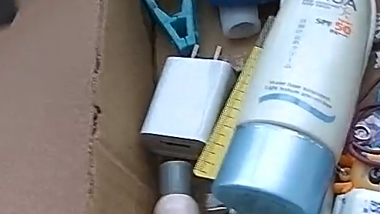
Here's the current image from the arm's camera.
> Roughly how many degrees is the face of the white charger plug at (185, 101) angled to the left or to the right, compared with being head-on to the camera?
to the left by 19°
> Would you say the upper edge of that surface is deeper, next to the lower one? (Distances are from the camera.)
yep
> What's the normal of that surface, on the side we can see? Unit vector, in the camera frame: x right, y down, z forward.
[-0.27, -0.53, -0.80]
